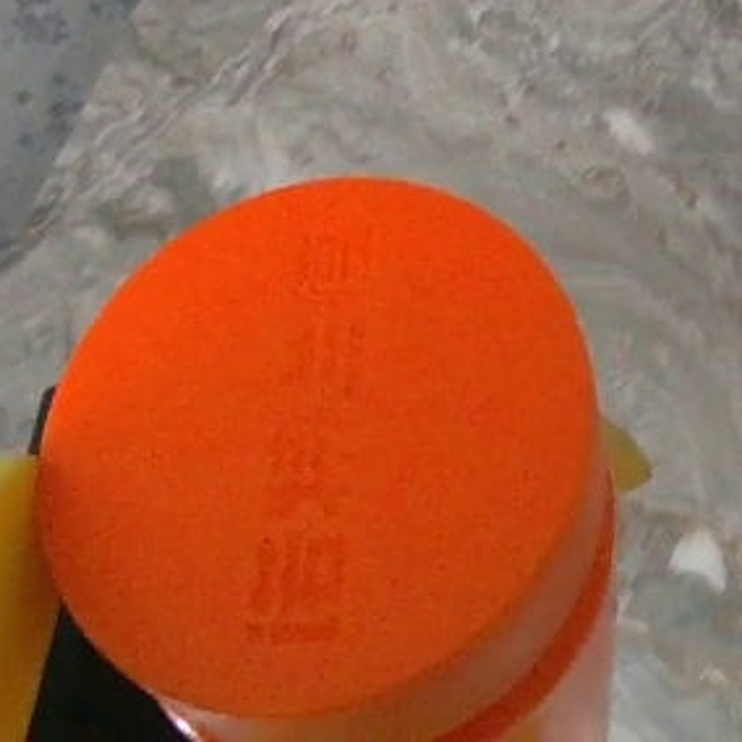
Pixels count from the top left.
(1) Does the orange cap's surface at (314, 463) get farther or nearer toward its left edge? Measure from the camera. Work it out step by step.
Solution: Normal (right, down, forward): (-0.18, -0.46, -0.87)
Result: farther
